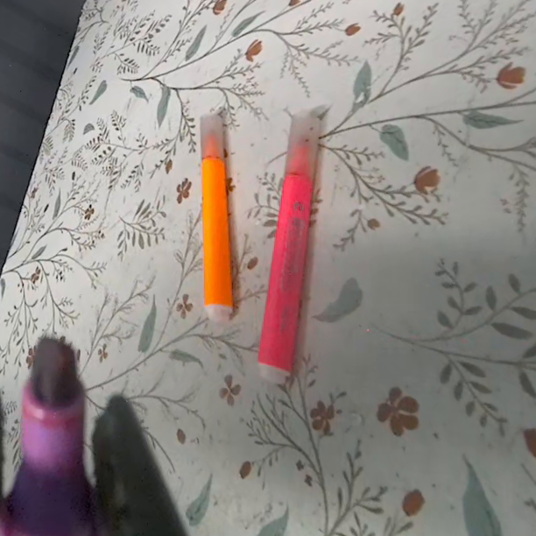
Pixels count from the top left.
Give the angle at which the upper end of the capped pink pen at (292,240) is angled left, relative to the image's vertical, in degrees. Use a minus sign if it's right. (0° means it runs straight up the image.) -7
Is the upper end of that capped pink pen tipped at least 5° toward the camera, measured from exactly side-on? No.
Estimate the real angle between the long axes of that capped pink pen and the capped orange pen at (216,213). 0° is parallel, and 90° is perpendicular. 18°.
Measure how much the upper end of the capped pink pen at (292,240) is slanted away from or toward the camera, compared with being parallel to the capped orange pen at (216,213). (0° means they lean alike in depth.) 12° toward.
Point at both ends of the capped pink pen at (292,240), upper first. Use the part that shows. (308,111) and (275,377)
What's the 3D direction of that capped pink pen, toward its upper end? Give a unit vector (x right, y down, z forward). (0.18, -0.96, 0.23)
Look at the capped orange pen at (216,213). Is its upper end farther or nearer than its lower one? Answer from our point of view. Farther.
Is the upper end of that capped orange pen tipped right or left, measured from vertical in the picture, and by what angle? 3° left.
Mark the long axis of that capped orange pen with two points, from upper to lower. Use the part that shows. (211,114) and (220,319)
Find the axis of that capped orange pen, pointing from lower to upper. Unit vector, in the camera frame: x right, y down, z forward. (-0.05, -0.90, 0.43)
